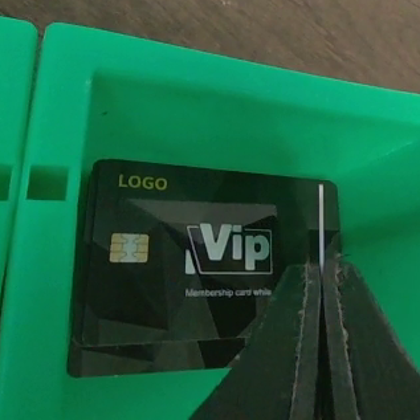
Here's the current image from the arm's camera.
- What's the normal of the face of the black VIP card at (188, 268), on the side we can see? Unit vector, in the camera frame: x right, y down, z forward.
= (0.32, -0.16, -0.93)
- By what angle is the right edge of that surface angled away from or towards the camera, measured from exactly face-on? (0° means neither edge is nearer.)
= 17 degrees away from the camera
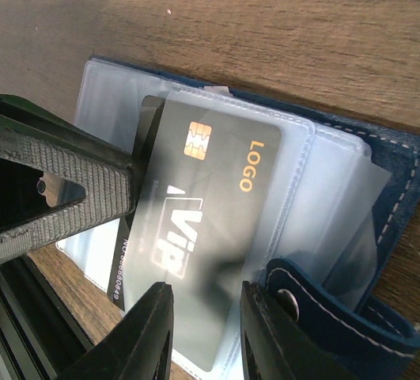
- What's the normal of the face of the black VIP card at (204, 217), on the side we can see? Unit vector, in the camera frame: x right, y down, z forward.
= (-0.51, 0.06, -0.86)
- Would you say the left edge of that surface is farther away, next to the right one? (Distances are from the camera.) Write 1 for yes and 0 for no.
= 1
